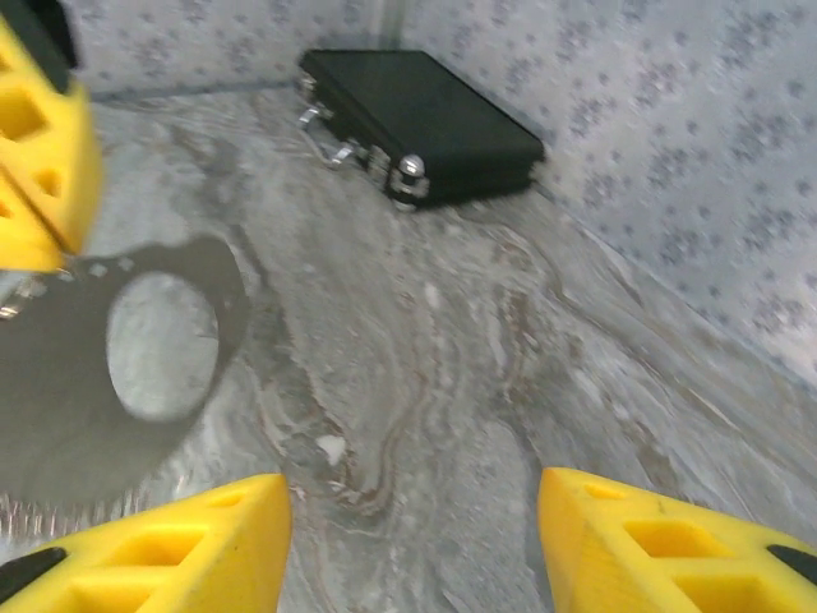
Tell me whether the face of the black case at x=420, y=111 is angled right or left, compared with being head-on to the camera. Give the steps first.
Normal (right, down, forward): (0.19, -0.70, -0.69)
Result: right
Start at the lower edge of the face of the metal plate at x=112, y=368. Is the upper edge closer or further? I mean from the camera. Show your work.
Normal (right, down, forward): (0.20, -0.70, -0.69)
Result: further
